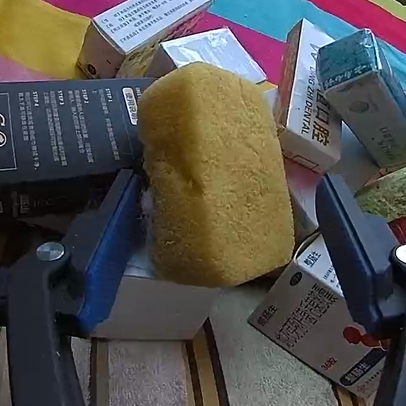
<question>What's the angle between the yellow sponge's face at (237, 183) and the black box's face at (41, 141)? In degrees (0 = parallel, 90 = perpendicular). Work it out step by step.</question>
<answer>Normal (right, down, forward): x=0.55, y=-0.08, z=-0.83
Other normal: x=0.40, y=-0.28, z=-0.87
Result: 15 degrees</answer>
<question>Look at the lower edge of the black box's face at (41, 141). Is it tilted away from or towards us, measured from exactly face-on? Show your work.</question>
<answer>Normal (right, down, forward): x=0.40, y=-0.28, z=-0.87
Result: towards</answer>
